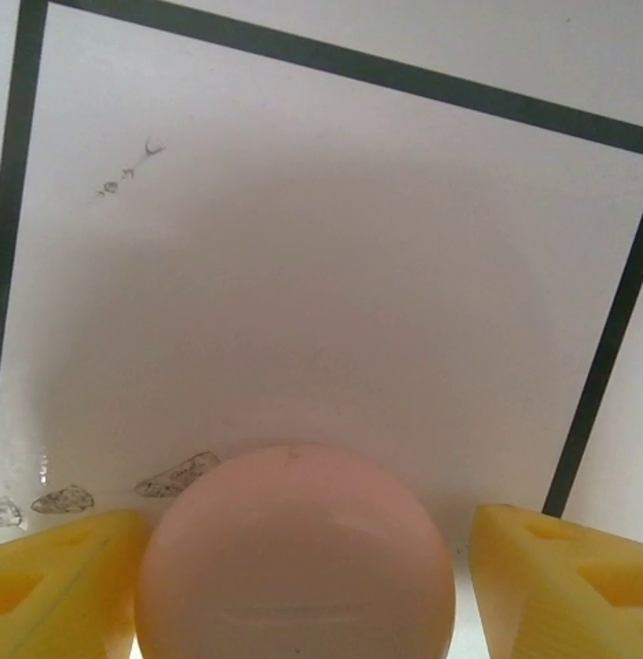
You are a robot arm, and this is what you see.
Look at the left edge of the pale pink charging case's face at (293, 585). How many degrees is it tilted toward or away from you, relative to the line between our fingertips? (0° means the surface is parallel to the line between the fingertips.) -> 2 deg toward
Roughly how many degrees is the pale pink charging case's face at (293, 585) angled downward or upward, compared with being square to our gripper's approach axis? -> 16 deg up
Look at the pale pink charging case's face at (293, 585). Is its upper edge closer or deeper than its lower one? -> Closer
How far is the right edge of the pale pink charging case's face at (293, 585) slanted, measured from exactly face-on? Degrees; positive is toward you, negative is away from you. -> -1
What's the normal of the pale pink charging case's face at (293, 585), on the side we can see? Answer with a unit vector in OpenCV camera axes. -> x=0.07, y=0.18, z=-0.98
